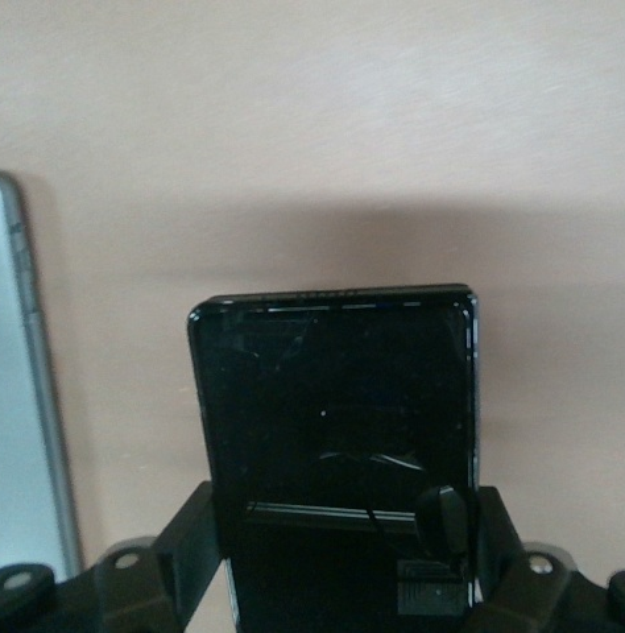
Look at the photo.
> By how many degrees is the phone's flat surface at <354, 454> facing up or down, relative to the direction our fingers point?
5 deg down.
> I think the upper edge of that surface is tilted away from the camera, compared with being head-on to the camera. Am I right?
Nope.
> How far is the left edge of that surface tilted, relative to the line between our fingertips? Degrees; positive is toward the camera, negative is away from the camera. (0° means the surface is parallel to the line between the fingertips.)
-3
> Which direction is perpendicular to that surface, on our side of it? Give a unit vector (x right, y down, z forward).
x=-0.19, y=0.20, z=-0.96
